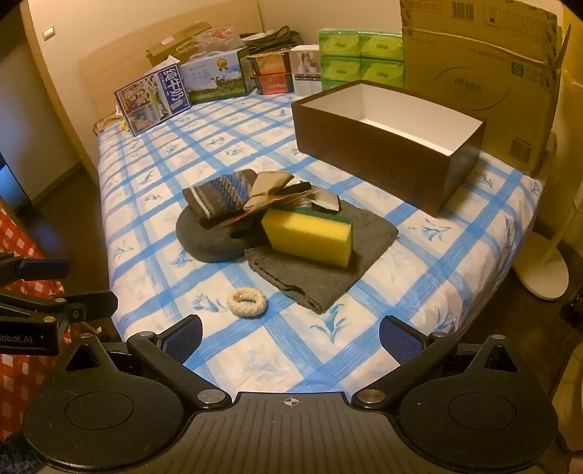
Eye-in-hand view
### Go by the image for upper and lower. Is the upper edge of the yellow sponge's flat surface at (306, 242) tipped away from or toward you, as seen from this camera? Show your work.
Normal (right, down, forward): (-0.39, 0.74, -0.55)
Result: Toward me.

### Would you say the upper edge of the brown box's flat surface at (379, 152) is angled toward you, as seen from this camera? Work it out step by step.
Normal (right, down, forward): (-0.74, 0.56, -0.38)
Result: Yes.

